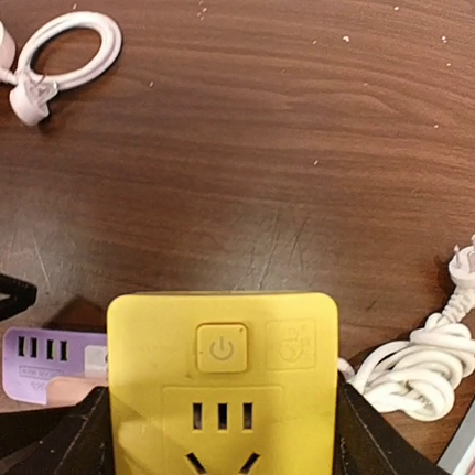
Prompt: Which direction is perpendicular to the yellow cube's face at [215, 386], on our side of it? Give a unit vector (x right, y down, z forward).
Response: x=0.03, y=-0.15, z=-0.99

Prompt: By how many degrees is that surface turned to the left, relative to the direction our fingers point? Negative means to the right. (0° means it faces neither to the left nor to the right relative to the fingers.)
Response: 1

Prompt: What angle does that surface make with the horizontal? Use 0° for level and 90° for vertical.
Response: 6 degrees

